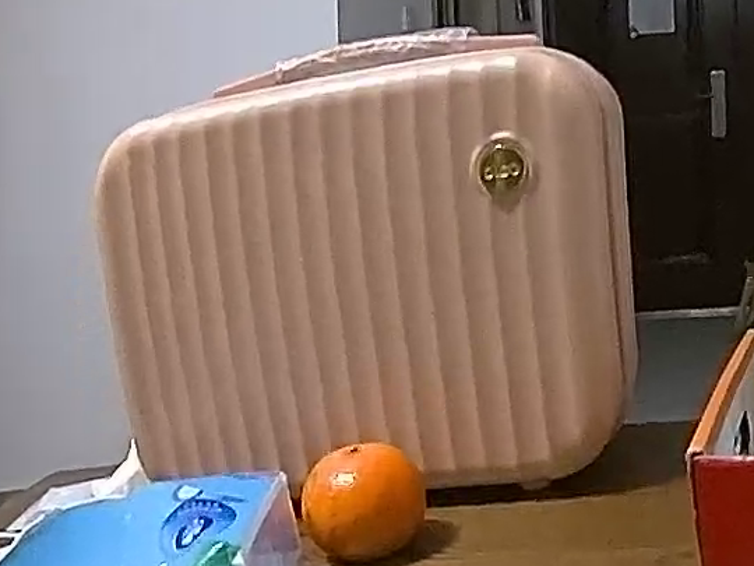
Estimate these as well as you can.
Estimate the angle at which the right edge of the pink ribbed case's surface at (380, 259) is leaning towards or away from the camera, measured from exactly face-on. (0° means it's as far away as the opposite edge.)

towards by 19 degrees

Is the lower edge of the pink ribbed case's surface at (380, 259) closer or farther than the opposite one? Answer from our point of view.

farther

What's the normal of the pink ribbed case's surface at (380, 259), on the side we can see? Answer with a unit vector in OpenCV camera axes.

[-0.33, 0.15, -0.93]

